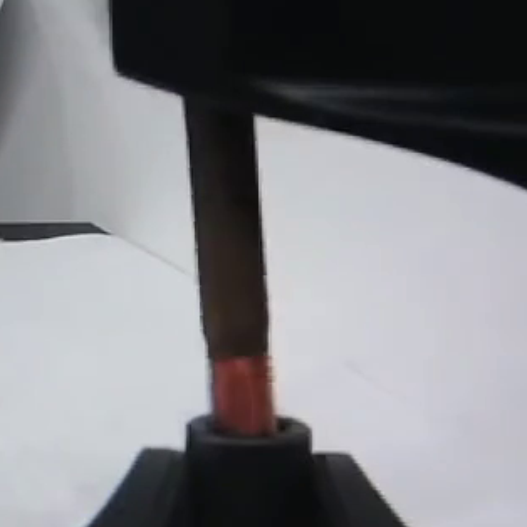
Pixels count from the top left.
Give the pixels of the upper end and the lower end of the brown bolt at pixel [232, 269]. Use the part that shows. [219, 100] and [245, 437]
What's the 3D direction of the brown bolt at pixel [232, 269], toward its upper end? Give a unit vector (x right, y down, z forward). (-0.07, -0.98, -0.21)
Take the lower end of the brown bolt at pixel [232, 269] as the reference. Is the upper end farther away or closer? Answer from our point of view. closer
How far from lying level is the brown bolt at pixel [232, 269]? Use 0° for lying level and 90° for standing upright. 66°
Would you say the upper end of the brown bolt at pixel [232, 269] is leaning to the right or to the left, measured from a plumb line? left
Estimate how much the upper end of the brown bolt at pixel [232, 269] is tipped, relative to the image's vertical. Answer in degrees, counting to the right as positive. -4
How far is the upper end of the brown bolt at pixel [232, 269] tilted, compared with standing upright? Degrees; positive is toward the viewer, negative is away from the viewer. -3
